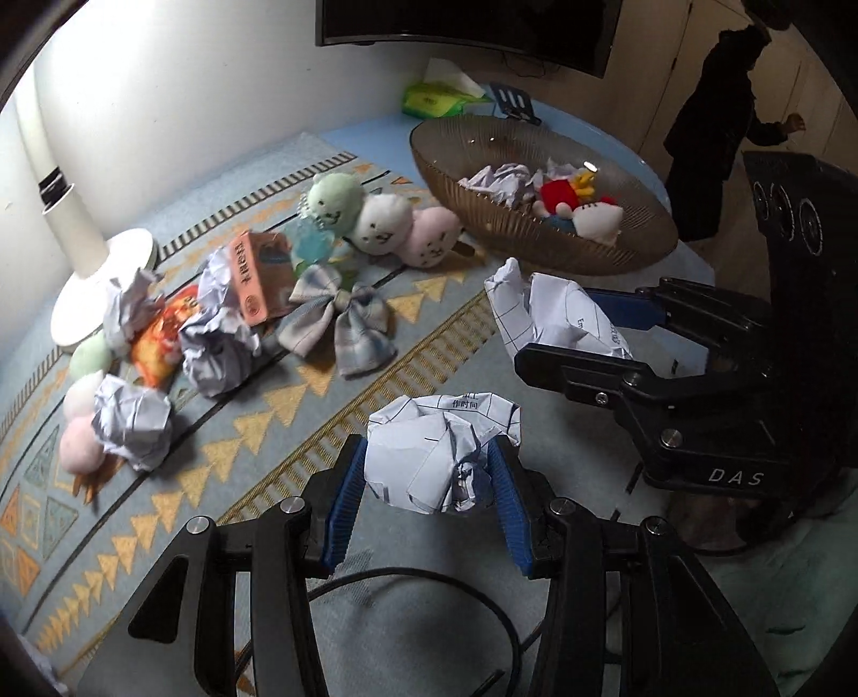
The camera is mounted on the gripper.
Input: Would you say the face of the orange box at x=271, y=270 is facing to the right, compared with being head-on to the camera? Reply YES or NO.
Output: YES
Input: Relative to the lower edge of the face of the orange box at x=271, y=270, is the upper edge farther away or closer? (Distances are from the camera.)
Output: farther away
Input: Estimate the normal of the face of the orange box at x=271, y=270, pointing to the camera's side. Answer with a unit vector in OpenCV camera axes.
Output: (0.94, -0.21, -0.27)
